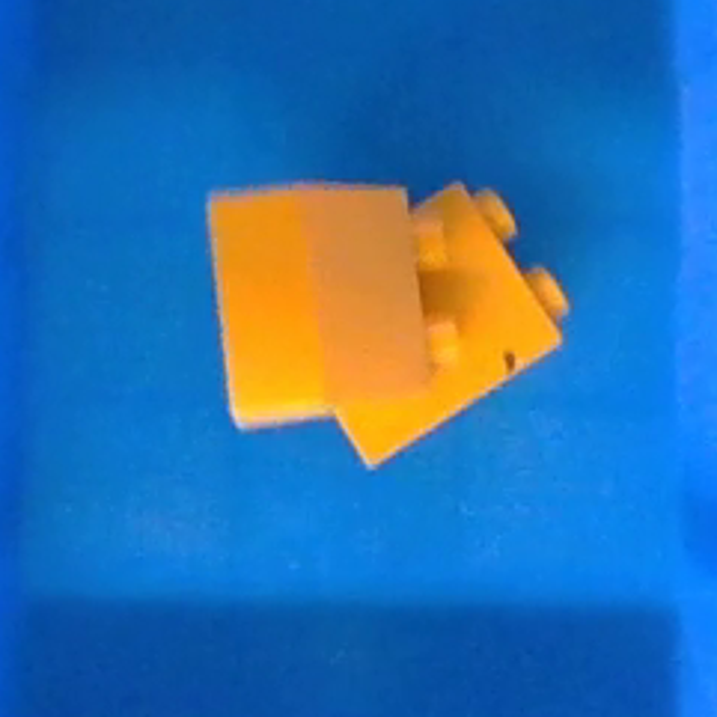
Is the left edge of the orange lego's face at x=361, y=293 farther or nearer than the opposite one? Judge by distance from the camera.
nearer
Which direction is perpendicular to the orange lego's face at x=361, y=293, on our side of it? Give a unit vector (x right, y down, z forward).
(0.73, -0.06, -0.68)
